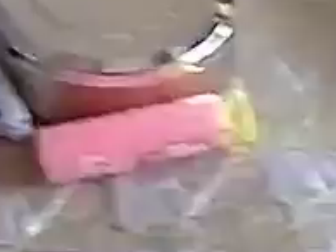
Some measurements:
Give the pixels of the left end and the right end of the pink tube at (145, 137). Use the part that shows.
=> (37, 159) and (252, 112)
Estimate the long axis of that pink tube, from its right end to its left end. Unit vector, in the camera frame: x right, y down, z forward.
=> (-0.96, 0.23, -0.15)
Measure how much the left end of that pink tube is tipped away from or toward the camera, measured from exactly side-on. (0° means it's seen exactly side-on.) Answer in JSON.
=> {"direction": "toward", "degrees": 8}
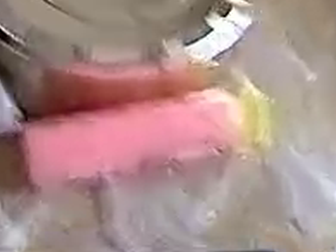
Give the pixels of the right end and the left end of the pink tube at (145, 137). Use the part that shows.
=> (267, 111) and (23, 159)
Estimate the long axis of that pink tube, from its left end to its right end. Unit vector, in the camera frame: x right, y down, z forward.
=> (0.95, -0.19, 0.25)
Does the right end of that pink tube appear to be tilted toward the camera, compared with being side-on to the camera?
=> nope
